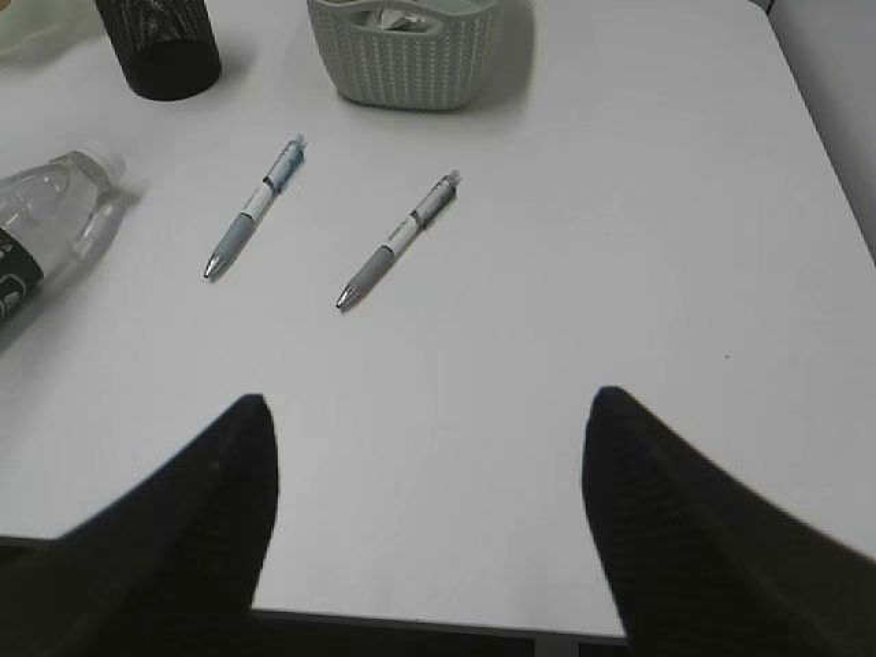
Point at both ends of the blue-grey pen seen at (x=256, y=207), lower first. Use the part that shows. (x=207, y=278) and (x=304, y=137)
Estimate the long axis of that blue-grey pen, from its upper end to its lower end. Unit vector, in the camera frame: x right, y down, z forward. x=-0.31, y=0.78, z=-0.55
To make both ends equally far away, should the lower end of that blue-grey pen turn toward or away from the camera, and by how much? turn it 36 degrees away from the camera
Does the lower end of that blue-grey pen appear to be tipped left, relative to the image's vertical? yes
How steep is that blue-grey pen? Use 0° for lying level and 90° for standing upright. 0 degrees
